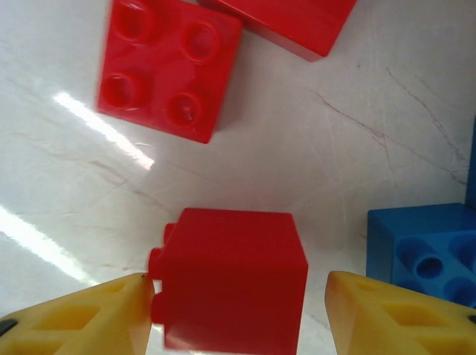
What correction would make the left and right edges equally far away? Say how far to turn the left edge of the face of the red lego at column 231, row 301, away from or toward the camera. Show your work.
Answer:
Normal (right, down, forward): x=-0.04, y=0.26, z=-0.96
Result: Turn it toward the camera by 4°
